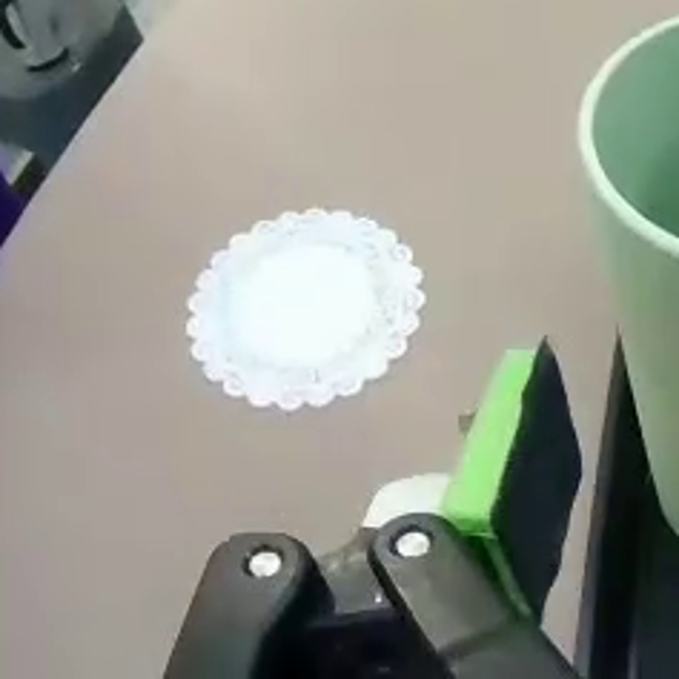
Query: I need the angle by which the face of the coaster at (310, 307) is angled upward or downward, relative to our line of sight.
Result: upward by 40 degrees
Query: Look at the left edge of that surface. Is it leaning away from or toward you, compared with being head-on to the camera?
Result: away from me
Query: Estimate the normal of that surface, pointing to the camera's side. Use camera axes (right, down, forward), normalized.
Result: (-0.23, -0.60, -0.76)
